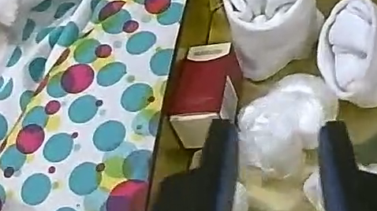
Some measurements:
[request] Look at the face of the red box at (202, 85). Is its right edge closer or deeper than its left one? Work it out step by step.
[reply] Normal (right, down, forward): [-0.20, -0.68, -0.71]
Result: Closer
